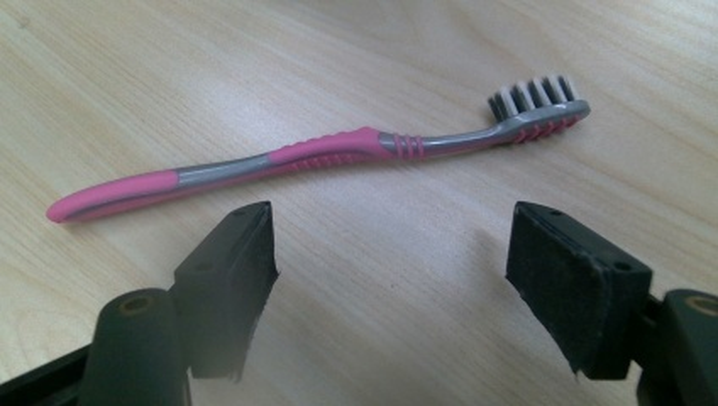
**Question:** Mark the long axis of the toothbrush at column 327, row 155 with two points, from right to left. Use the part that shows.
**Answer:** column 589, row 111 and column 43, row 205

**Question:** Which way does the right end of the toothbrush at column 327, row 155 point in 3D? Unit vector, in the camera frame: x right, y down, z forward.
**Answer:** (0.99, -0.17, -0.02)

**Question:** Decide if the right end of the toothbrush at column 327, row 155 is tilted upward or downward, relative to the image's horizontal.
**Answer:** Up

